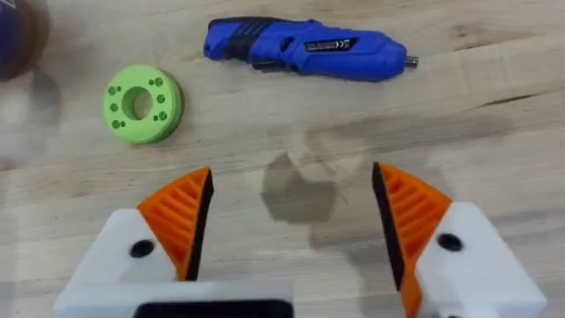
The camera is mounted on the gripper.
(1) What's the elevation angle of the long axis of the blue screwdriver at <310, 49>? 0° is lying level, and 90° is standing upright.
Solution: 4 deg
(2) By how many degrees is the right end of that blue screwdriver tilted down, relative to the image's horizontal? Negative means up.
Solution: 9
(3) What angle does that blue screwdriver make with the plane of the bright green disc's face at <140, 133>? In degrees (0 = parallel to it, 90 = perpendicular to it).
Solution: 3 deg
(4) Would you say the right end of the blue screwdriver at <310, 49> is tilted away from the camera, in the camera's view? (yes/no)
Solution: no
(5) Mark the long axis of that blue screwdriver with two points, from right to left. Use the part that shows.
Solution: <417, 65> and <204, 33>
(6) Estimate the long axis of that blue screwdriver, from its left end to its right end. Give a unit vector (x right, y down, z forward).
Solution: x=0.95, y=0.22, z=-0.22
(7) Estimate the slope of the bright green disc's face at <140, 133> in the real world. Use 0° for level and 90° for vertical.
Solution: 1 deg
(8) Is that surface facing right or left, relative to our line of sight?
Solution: left
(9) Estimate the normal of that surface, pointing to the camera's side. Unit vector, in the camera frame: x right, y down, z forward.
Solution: x=-0.17, y=-0.01, z=-0.99
